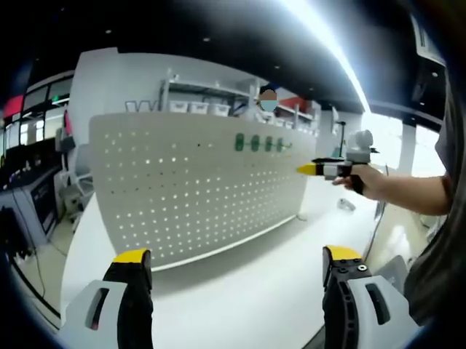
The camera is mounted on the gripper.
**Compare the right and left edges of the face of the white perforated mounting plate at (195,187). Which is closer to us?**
The left edge

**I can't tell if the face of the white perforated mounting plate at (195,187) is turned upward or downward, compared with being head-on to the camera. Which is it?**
Down

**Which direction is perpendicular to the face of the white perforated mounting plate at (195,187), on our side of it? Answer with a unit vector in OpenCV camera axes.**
(0.57, 0.27, -0.77)

